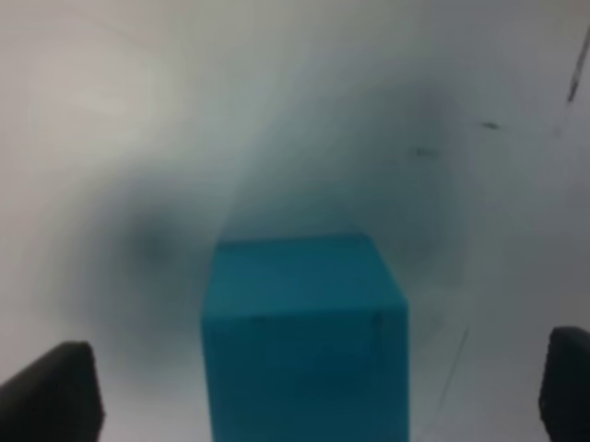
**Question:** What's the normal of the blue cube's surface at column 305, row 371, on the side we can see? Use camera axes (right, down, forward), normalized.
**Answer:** x=0.12, y=0.22, z=-0.97

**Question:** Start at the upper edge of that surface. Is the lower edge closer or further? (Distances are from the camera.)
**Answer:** Further.

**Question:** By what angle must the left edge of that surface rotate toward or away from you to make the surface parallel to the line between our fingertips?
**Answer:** Turn it 5° away from me.

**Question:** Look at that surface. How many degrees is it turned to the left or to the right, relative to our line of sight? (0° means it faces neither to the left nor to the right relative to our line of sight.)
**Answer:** 9° right.

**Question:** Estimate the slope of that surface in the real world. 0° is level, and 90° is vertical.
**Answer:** 3°.

